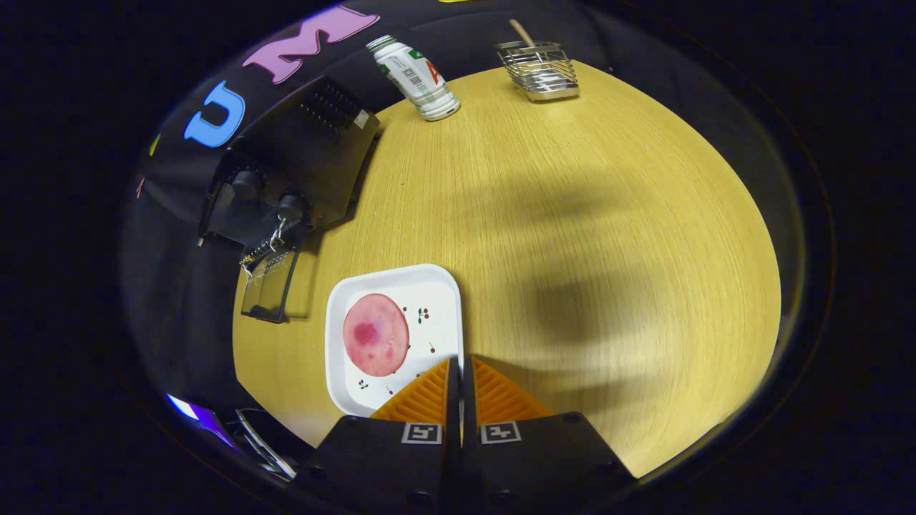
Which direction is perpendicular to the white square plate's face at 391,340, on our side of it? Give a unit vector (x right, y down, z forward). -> x=-0.36, y=-0.31, z=-0.88
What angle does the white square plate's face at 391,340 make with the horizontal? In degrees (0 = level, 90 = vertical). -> 5 deg
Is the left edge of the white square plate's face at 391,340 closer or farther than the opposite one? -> farther
